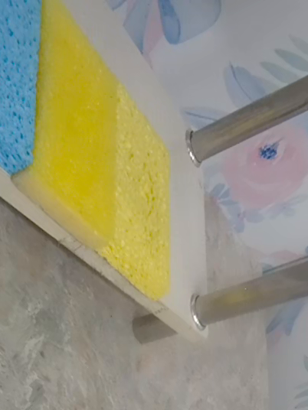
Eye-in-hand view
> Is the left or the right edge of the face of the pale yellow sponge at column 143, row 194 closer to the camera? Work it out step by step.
Normal (right, down, forward): [0.84, -0.33, -0.42]
Result: left
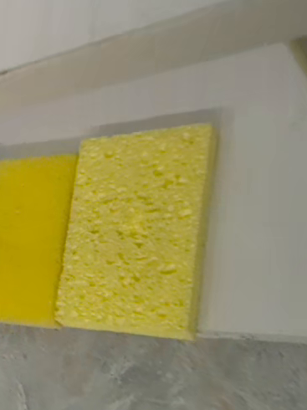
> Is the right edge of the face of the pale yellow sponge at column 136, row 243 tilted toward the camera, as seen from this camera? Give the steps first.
Normal (right, down, forward): [-0.28, -0.33, -0.90]
Result: yep
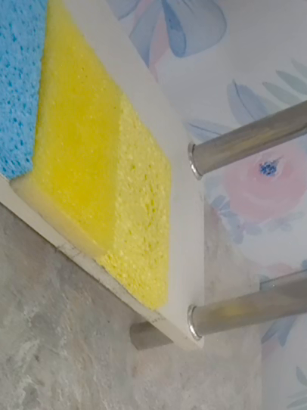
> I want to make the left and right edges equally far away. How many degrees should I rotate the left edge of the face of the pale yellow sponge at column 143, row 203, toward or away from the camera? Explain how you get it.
Normal (right, down, forward): [0.87, -0.26, -0.42]
Result: turn it away from the camera by 63 deg
